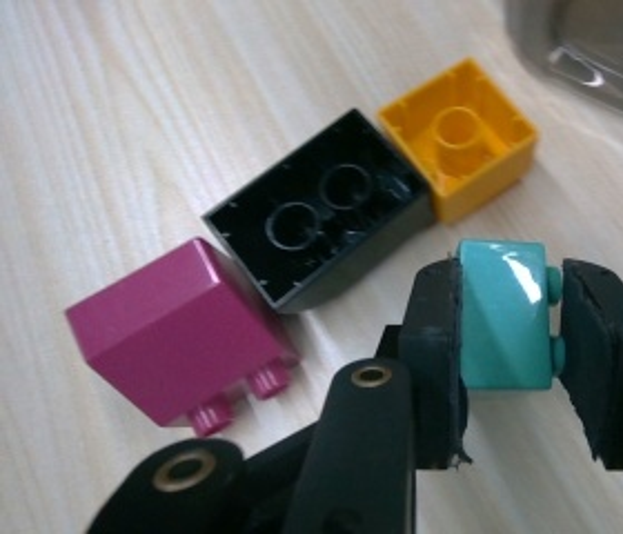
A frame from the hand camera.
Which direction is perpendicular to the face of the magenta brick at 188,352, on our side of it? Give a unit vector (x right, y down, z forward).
(0.09, 0.33, -0.94)
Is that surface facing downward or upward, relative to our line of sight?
Down
